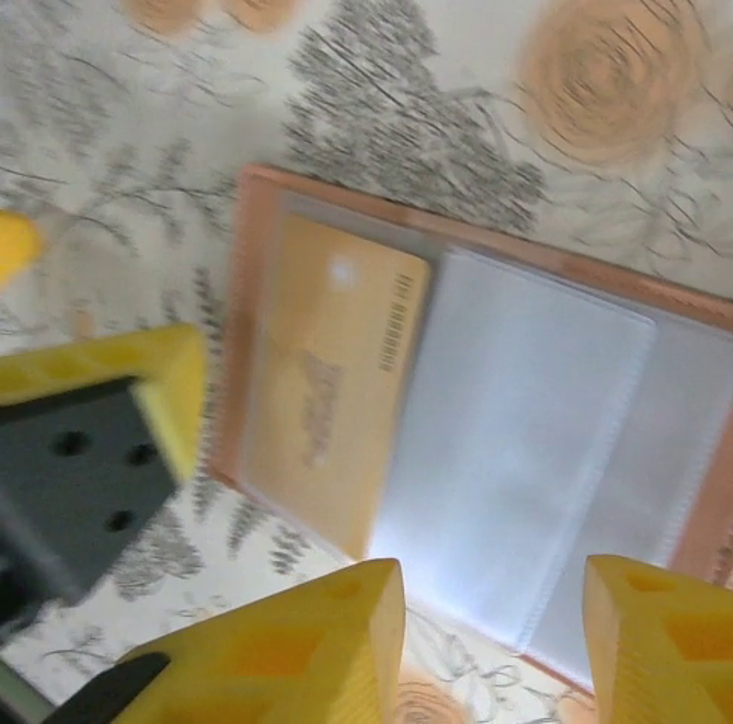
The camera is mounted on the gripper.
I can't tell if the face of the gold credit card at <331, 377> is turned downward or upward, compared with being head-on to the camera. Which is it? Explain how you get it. Normal (right, down, forward): x=-0.62, y=0.15, z=-0.77
Result: Down
